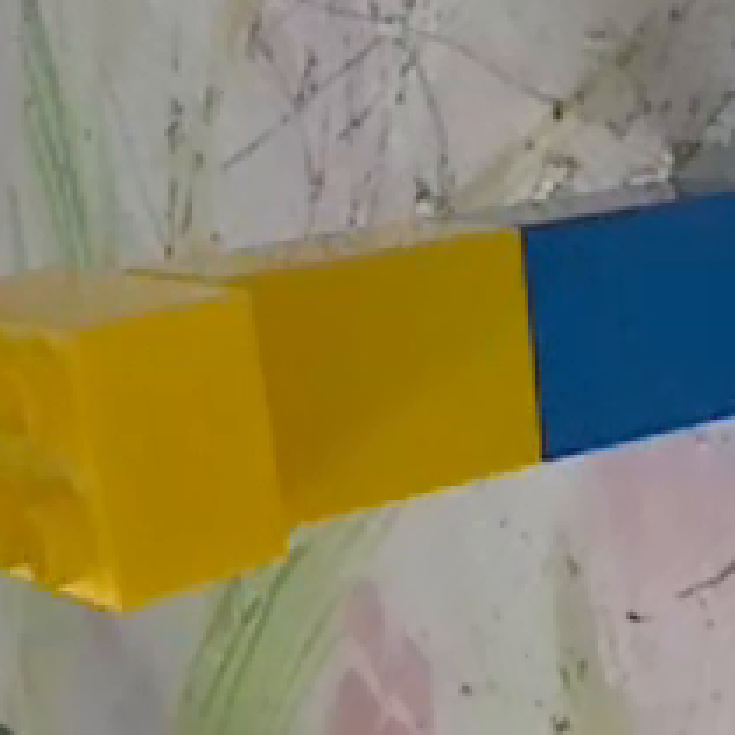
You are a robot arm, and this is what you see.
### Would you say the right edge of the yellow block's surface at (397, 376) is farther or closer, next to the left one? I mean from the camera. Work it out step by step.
Normal (right, down, forward): [0.65, -0.09, -0.76]
Result: farther

